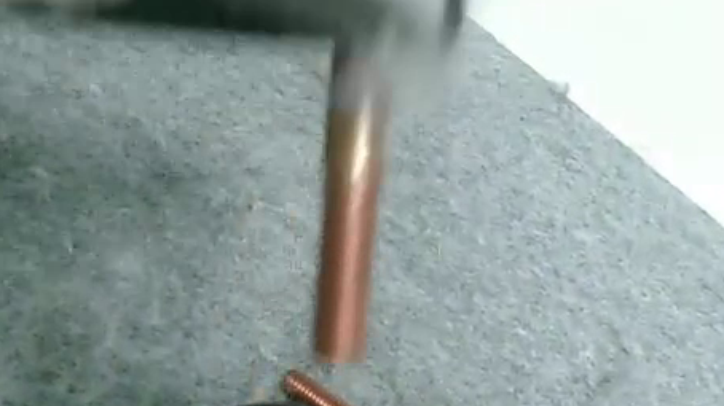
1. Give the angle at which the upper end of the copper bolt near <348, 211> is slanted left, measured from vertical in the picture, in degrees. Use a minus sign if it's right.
-4
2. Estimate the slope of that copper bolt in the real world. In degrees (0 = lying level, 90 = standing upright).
47 degrees
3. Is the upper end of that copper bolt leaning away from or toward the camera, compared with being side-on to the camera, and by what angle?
away from the camera by 1 degree
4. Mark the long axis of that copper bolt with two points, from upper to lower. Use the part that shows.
<360, 47> and <338, 361>
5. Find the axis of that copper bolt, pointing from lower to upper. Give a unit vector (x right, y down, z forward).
[0.07, -1.00, 0.03]
